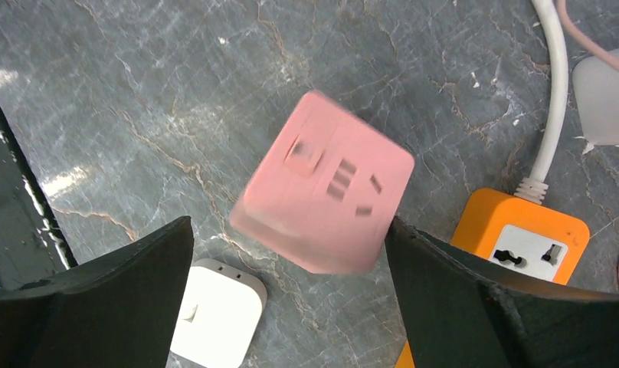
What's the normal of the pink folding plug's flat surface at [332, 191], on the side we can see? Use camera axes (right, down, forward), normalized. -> (0.25, -0.16, -0.96)
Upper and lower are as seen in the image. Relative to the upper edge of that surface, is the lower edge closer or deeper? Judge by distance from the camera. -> Closer.
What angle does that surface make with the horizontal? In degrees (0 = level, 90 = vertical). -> 24 degrees.
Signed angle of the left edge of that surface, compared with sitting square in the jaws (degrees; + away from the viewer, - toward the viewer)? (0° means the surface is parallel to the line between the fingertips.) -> -12
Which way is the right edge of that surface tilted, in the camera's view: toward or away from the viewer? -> Away.
